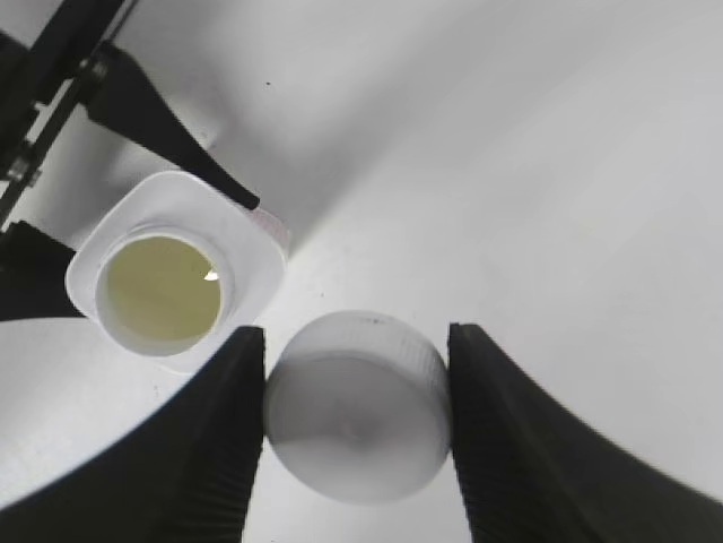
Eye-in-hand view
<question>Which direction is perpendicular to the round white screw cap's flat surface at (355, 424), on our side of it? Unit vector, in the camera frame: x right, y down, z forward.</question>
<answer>(-0.15, 0.33, -0.93)</answer>
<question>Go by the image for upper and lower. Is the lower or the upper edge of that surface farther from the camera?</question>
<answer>the lower edge</answer>
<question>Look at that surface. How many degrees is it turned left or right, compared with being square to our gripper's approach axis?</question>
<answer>left by 10°</answer>
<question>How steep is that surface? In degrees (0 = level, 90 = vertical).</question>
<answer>14°</answer>
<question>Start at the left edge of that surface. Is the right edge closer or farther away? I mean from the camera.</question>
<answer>closer</answer>
